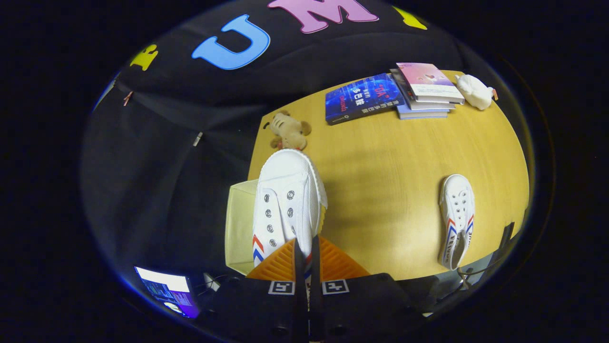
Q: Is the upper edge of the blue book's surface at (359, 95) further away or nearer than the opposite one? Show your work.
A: Normal (right, down, forward): x=-0.66, y=-0.33, z=-0.67
Result: Further away.
